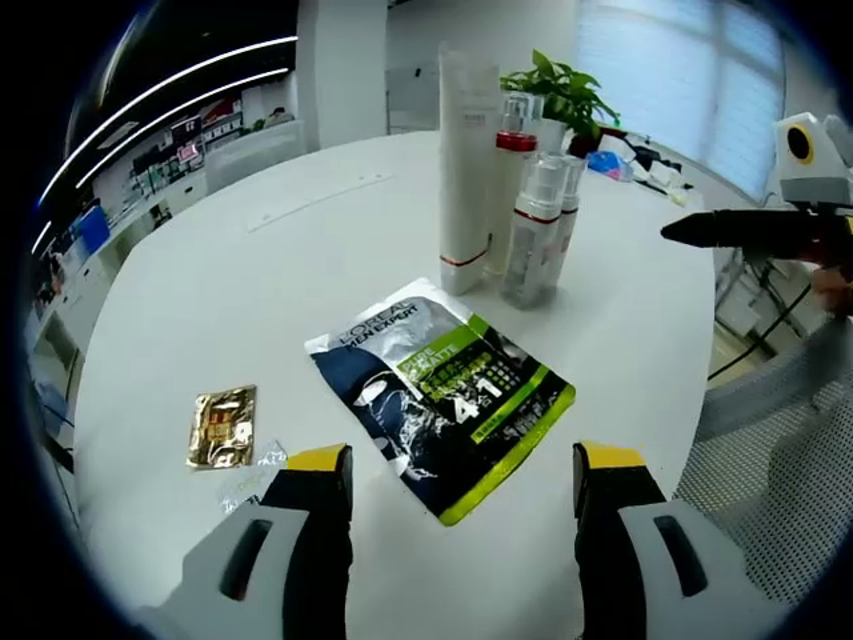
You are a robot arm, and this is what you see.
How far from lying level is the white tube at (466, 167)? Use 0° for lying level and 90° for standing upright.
88°
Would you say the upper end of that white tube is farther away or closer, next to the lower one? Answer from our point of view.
closer
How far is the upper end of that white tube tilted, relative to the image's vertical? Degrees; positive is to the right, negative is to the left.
3
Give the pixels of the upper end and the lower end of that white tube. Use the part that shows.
(471, 45) and (460, 294)
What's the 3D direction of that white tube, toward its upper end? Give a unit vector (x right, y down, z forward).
x=-0.04, y=-0.72, z=-0.69
